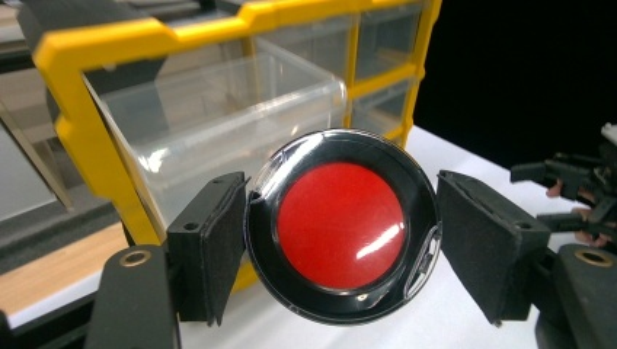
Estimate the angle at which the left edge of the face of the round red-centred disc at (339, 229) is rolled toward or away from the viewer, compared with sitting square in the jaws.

0 deg

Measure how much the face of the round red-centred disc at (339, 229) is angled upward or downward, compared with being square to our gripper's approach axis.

upward by 37 deg

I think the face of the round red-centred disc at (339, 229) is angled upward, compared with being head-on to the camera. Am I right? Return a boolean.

true

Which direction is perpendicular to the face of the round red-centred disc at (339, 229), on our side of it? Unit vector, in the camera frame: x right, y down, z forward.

[0.01, -0.33, -0.94]

